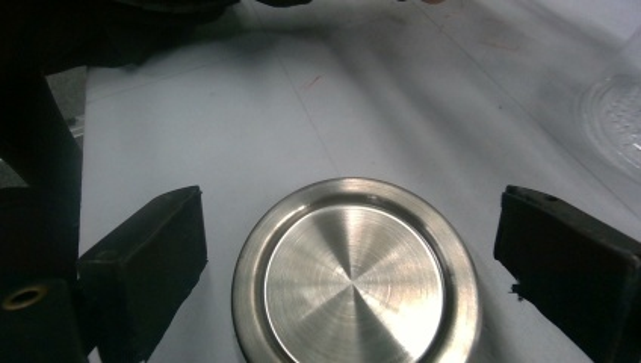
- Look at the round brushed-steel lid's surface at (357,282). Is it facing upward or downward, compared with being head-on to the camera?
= Up.
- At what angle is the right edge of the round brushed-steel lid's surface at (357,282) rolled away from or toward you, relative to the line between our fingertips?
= 6° toward.
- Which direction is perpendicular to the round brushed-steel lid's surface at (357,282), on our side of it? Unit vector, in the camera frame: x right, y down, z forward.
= [-0.09, -0.52, -0.85]
